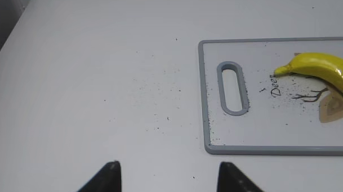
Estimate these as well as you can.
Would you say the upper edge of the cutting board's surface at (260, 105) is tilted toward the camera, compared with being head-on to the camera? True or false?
False.
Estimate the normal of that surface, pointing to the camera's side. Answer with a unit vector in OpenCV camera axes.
[-0.04, -0.65, -0.76]
